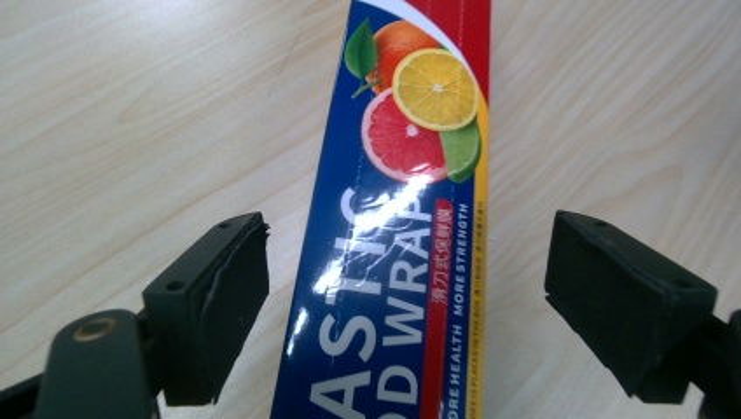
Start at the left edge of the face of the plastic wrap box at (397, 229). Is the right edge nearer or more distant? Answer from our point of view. More distant.
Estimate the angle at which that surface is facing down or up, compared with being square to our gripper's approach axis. Up by 37°.
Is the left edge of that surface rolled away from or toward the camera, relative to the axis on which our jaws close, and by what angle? Toward by 6°.
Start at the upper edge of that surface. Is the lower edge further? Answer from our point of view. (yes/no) No.
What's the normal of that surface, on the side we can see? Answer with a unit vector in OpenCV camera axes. (0.11, -0.33, -0.94)
